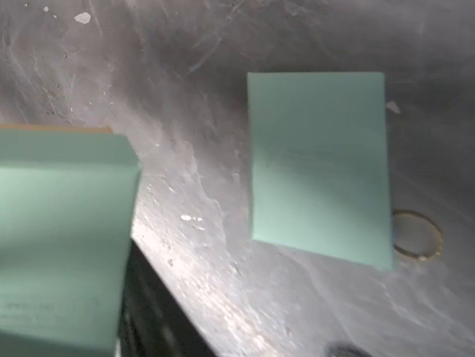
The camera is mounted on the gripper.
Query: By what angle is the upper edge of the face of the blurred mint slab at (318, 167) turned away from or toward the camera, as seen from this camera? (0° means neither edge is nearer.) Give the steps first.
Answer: Normal (right, down, forward): [-0.03, 0.14, -0.99]
Result: 6° toward
